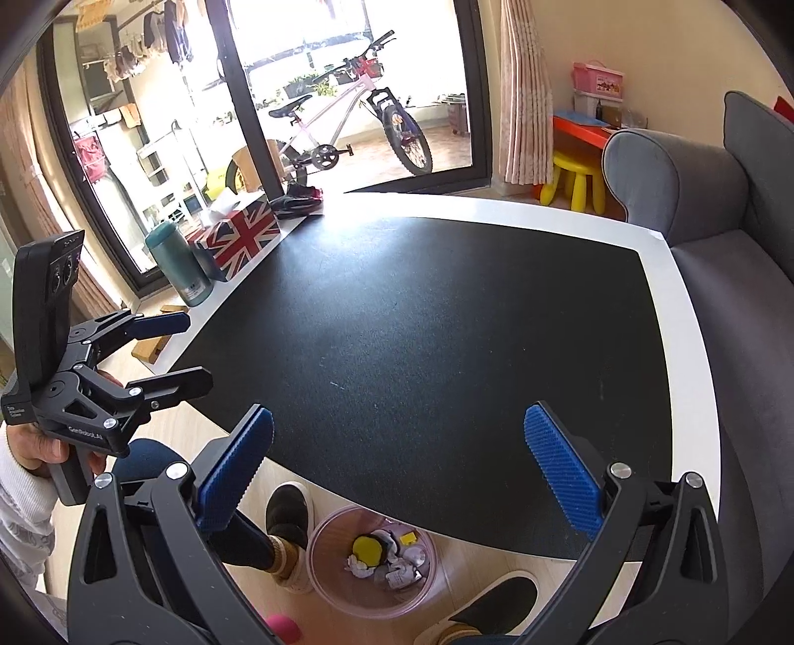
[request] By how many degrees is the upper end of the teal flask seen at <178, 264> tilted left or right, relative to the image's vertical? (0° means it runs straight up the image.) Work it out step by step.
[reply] Ends: upper <155, 226>; lower <202, 301>
Result: Left by 32°
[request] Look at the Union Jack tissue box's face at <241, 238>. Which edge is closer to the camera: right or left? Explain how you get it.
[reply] Normal (right, down, forward): [0.89, 0.23, -0.40]
Result: The left edge
